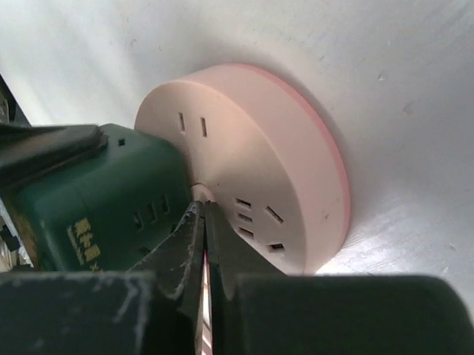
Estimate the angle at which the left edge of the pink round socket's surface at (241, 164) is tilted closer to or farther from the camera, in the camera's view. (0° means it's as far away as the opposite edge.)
farther from the camera by 43 deg

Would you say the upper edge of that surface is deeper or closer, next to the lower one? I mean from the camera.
closer

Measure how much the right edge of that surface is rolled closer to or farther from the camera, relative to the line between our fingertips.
closer to the camera by 44 deg

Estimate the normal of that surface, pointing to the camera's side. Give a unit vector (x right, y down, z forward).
(-0.65, 0.40, -0.65)

